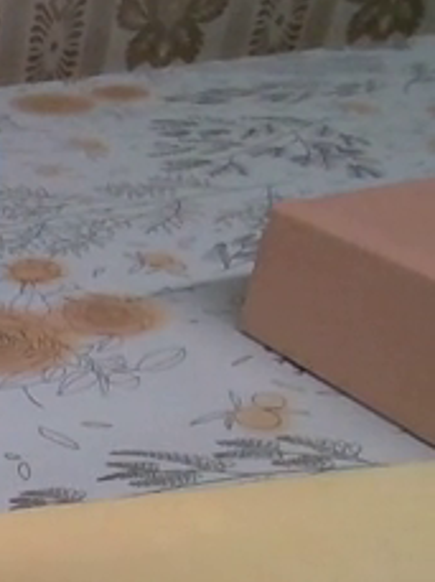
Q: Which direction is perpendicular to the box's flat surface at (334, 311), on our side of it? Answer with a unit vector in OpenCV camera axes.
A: (-0.75, 0.15, -0.65)
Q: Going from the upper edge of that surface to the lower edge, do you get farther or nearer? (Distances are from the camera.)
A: Farther.
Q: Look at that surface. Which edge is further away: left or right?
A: Left.
